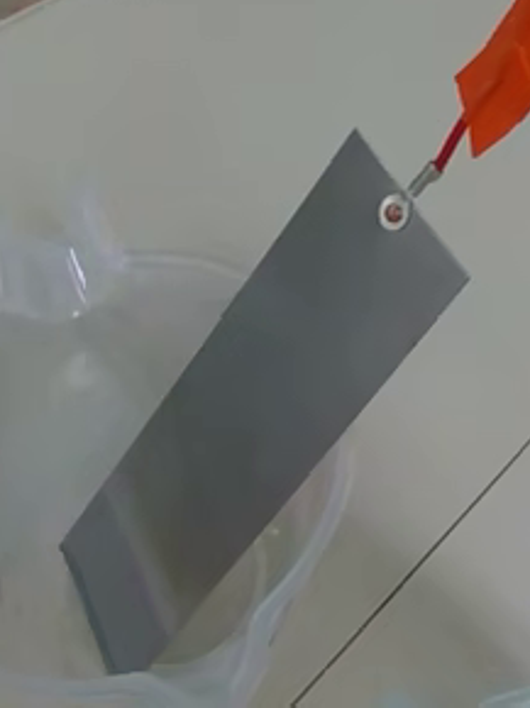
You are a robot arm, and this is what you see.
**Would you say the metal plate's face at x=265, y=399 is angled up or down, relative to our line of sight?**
Down

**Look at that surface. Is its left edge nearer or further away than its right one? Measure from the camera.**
Further away

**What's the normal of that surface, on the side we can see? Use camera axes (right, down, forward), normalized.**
[-0.74, 0.07, -0.67]

